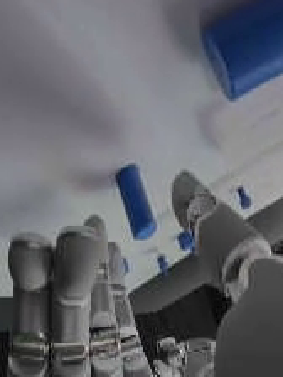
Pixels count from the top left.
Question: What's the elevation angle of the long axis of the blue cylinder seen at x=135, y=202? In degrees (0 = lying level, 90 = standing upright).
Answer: 85 degrees

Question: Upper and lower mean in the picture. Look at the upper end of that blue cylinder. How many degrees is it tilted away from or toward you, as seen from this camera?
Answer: 34 degrees away

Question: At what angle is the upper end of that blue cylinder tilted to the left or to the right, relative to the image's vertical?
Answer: 16 degrees left

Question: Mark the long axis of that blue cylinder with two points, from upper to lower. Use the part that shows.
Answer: x=125, y=166 and x=146, y=237

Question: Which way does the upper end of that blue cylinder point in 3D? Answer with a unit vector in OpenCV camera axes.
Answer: [-0.29, -0.76, 0.58]

